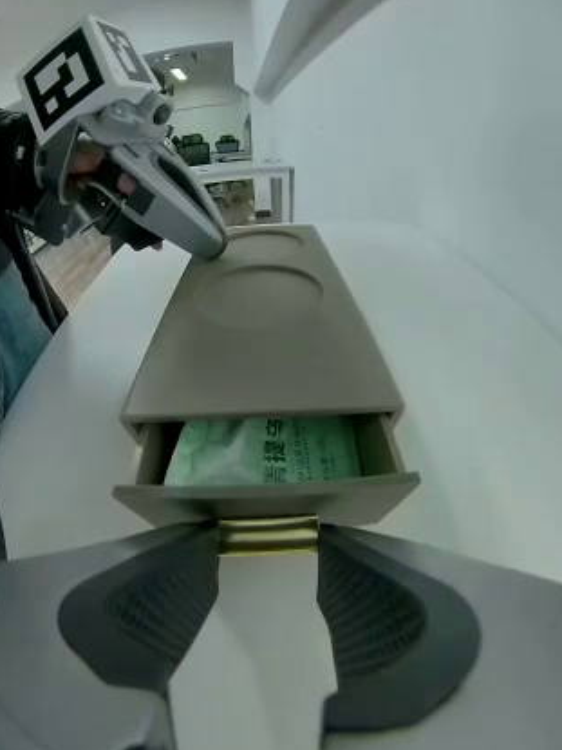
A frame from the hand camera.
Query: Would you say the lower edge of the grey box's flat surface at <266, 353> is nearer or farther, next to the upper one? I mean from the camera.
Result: Nearer
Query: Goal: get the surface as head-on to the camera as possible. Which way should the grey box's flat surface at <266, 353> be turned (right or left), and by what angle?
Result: Turn it 4 degrees right
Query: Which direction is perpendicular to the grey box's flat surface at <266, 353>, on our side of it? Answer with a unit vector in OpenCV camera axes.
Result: [-0.01, -0.70, -0.72]
